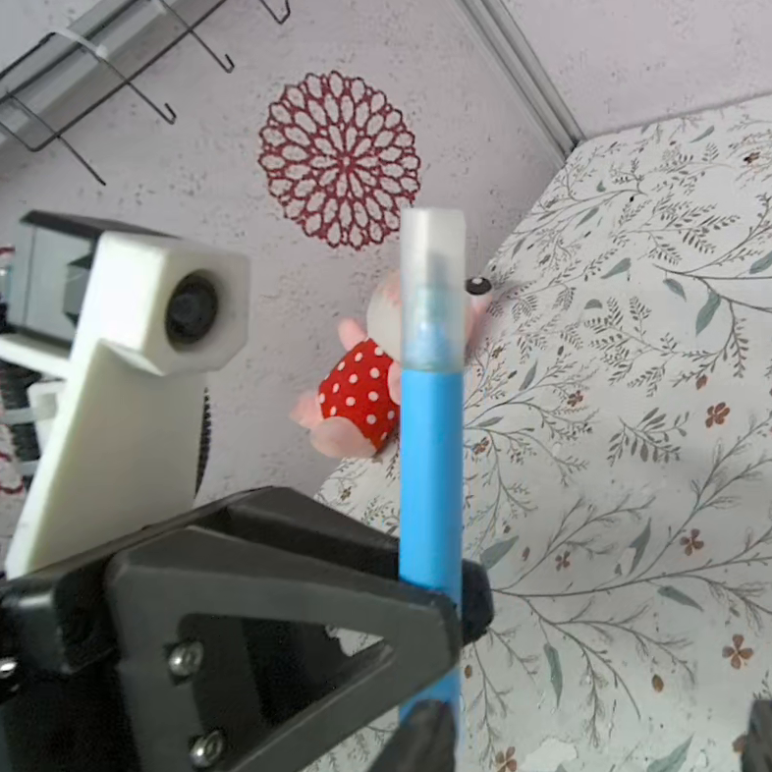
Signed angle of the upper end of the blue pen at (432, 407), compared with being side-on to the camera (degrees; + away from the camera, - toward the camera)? -11
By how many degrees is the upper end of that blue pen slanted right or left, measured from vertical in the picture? 1° right
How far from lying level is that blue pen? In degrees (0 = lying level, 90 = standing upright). 41°
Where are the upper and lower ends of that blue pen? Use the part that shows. (436, 209) and (427, 612)
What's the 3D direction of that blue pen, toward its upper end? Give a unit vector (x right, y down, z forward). [0.01, -0.99, -0.15]
